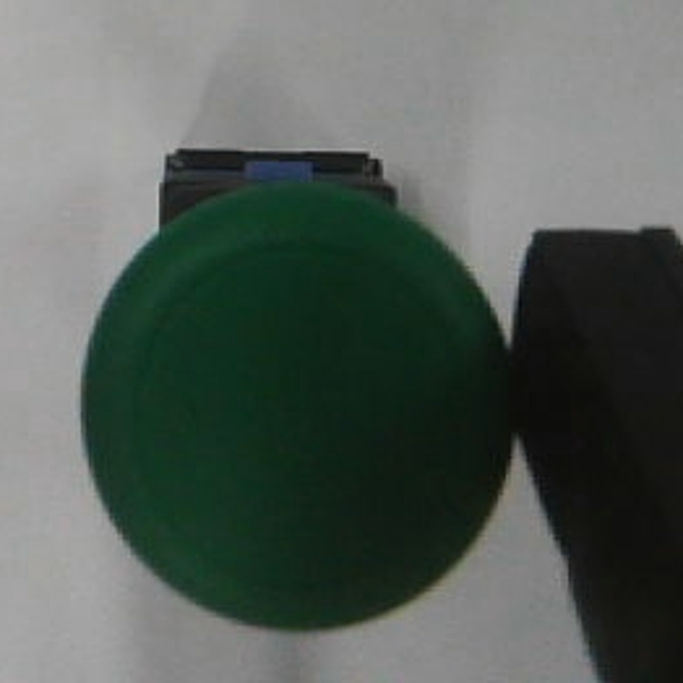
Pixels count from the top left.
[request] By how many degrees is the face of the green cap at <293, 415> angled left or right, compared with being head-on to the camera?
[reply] 0°
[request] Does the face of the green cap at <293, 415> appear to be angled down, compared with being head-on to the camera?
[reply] yes
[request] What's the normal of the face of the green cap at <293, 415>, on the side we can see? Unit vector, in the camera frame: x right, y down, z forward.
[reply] (0.04, 0.17, -0.98)
